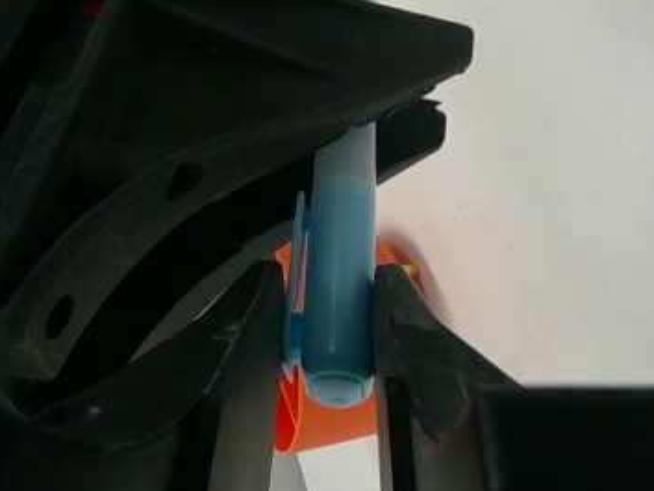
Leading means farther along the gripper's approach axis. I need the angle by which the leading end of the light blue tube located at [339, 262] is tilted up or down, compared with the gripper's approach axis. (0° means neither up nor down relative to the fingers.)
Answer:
11 deg up
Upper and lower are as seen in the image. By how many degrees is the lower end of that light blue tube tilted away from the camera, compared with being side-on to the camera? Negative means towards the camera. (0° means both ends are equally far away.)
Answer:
-24
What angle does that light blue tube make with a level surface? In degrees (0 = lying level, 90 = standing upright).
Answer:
16 deg
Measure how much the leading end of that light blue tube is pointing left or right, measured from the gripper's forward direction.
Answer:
3 deg right
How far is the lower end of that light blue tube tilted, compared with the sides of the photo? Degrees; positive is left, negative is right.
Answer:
3
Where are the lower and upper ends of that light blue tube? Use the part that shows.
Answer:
[332, 406] and [347, 123]
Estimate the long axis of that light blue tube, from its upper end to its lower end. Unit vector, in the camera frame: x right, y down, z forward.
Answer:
[-0.06, 0.91, -0.41]
